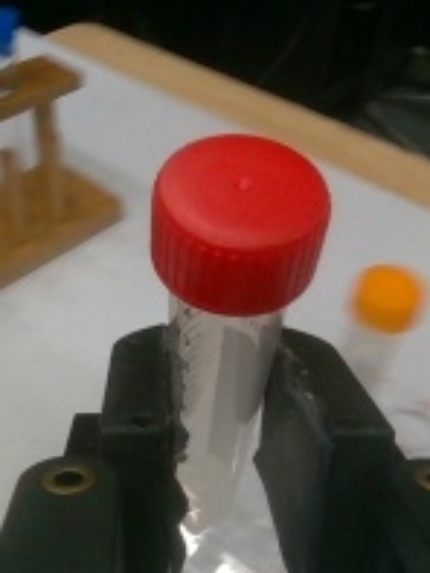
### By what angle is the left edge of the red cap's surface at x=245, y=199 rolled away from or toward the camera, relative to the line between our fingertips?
Toward by 3°

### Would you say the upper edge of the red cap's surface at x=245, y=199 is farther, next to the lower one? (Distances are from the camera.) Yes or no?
Yes

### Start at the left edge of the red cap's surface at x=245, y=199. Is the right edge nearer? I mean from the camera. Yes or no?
No

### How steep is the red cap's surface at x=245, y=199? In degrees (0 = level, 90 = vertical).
9°

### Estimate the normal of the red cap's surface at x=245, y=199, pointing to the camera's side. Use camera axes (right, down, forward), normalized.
x=0.13, y=-0.63, z=-0.77

